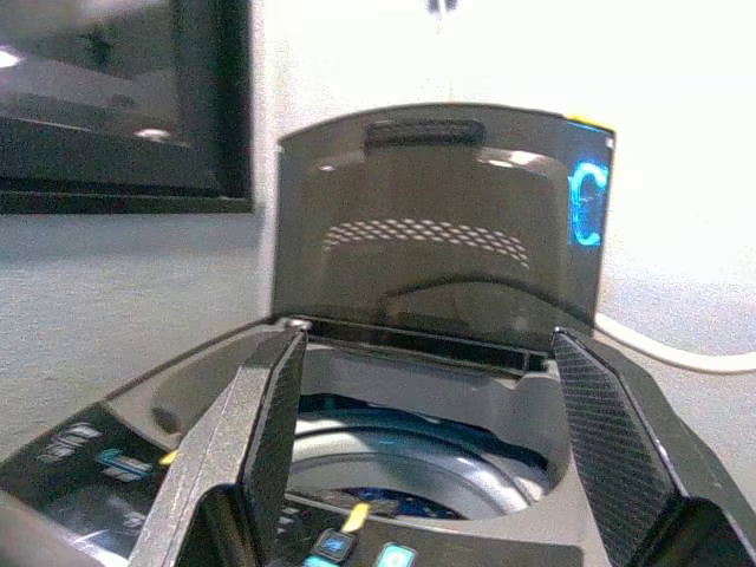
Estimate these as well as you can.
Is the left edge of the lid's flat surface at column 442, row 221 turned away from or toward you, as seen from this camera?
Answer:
away
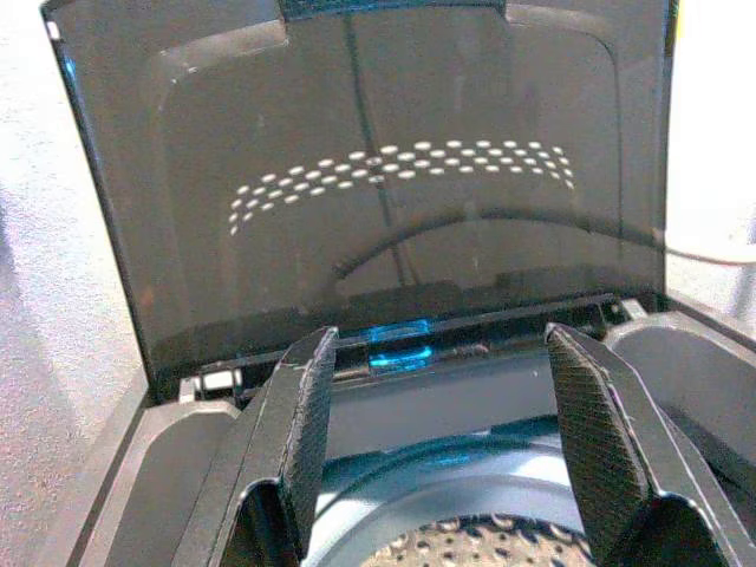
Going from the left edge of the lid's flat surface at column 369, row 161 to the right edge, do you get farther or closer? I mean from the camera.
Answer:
farther
